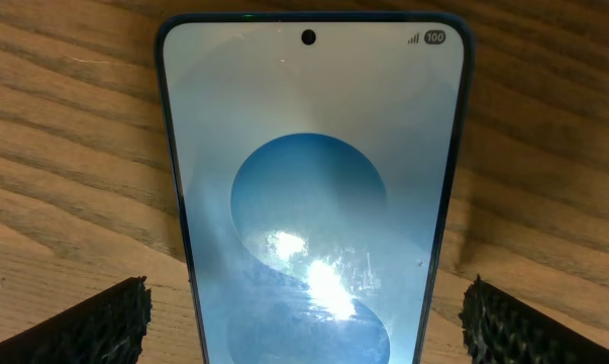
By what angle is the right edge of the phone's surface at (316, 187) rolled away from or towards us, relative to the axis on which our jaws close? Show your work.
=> Normal (right, down, forward): x=-0.07, y=0.35, z=-0.93
Line between the fingertips: x=1.00, y=0.01, z=-0.01
Result: 3° towards.
